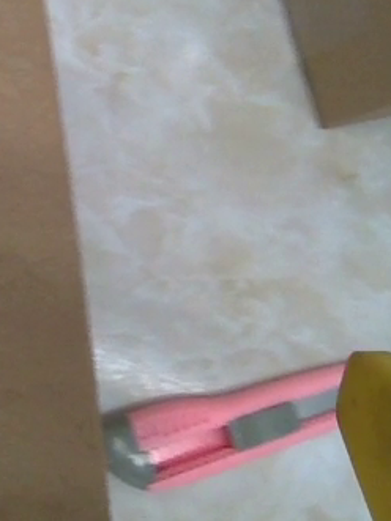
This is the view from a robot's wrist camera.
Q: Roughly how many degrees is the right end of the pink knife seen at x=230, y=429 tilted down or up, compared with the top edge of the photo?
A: up by 18°
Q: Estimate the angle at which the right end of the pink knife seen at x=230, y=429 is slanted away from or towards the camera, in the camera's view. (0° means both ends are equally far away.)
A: away from the camera by 21°
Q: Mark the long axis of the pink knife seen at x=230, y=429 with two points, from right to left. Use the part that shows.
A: x=356, y=388 and x=109, y=467
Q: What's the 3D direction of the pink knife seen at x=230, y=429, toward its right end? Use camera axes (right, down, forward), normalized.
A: (0.89, -0.25, 0.38)
